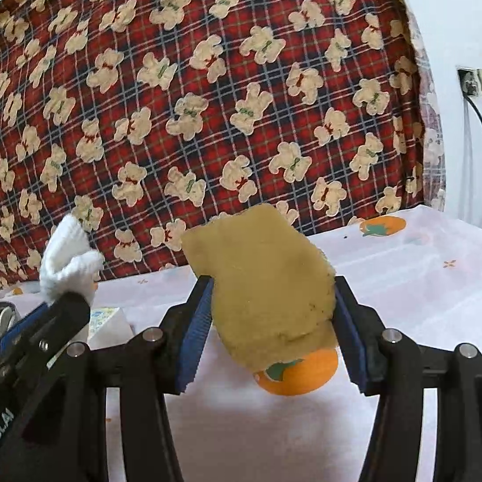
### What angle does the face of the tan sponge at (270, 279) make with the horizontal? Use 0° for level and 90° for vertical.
22°

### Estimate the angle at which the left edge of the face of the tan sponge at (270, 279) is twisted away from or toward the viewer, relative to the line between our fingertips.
away by 6°

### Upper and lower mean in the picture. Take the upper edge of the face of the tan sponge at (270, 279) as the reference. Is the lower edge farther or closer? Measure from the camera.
closer

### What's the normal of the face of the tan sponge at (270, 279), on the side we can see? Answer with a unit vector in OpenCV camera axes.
[-0.16, -0.73, -0.66]

